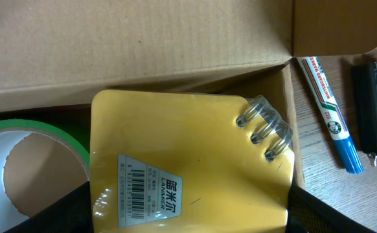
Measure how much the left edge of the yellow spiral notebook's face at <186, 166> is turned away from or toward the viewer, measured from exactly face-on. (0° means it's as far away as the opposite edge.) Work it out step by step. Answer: Normal (right, down, forward): x=0.00, y=0.05, z=-1.00
Result: 0°
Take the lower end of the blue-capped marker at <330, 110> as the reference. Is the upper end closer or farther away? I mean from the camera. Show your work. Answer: Ends: upper <305, 54>; lower <357, 173>
Axis, lower to upper (right, down, forward): x=-0.45, y=-0.89, z=-0.09
Result: Closer
